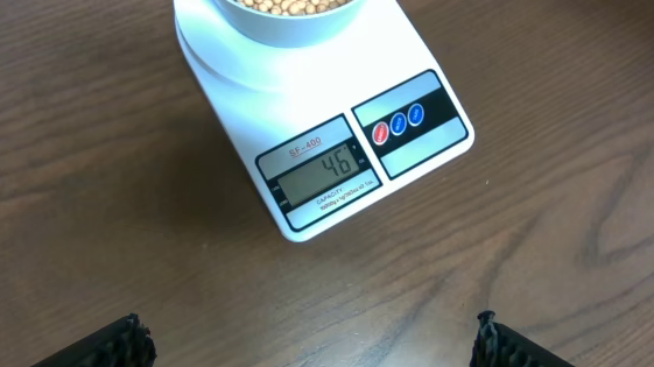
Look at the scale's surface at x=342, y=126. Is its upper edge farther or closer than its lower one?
Farther
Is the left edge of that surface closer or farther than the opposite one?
Closer
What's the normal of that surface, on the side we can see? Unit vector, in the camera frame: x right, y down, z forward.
x=0.15, y=-0.16, z=-0.97
